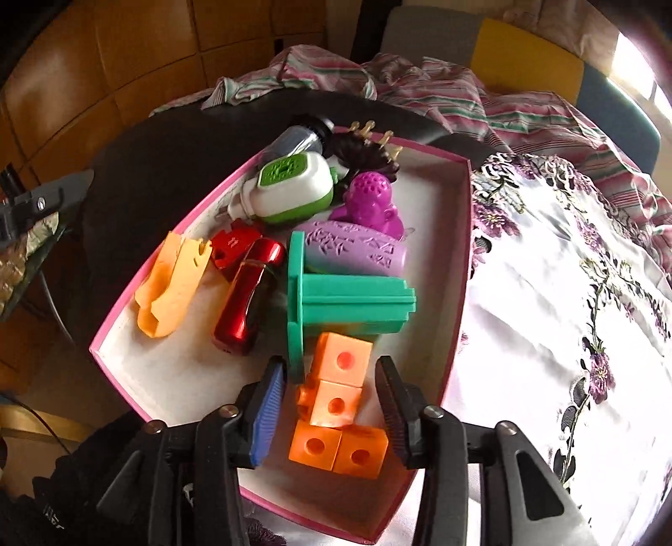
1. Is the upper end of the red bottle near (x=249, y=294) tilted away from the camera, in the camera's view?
yes
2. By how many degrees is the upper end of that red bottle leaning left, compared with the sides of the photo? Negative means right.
-19
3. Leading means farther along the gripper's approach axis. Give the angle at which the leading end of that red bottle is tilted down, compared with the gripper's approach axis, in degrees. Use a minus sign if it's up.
-48
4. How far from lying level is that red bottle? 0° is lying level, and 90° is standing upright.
4 degrees
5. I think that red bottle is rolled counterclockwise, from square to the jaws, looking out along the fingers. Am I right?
no
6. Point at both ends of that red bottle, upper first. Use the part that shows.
(x=270, y=238) and (x=230, y=352)
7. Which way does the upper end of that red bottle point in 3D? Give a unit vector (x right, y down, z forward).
[0.17, -0.84, 0.52]
